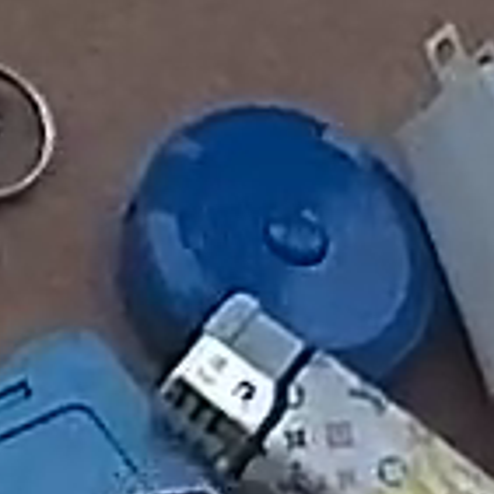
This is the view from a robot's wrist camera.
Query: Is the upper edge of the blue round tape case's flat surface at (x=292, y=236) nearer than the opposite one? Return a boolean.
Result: False
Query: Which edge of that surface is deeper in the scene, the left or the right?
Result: Right.
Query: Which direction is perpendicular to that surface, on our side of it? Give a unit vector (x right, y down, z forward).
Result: (0.32, -0.55, -0.77)
